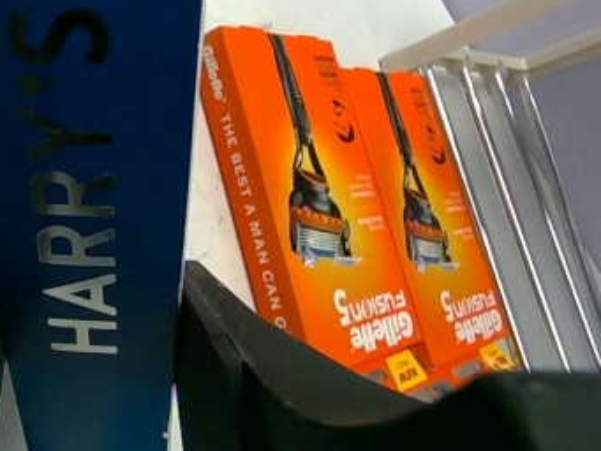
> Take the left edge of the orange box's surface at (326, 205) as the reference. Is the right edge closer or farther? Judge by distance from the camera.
Farther.
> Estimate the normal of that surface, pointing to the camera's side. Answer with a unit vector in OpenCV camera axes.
[0.78, -0.24, -0.58]
